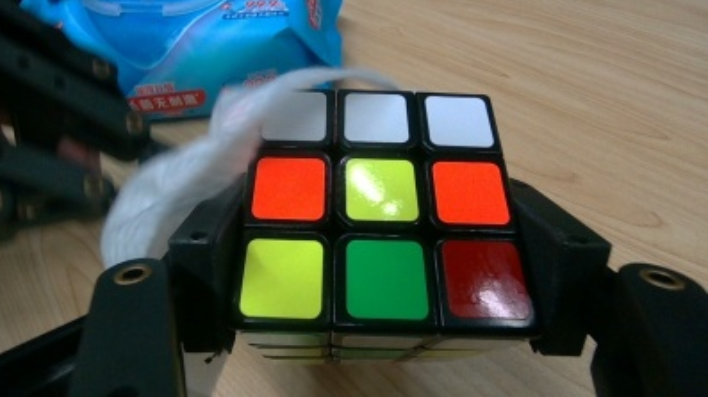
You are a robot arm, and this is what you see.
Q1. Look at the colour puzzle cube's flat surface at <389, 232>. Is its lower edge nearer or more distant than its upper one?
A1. nearer

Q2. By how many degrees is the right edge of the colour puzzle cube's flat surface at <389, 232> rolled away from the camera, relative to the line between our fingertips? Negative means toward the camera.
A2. -1

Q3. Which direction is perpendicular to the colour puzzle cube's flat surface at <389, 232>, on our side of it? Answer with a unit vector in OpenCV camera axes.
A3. (0.04, -0.46, -0.88)

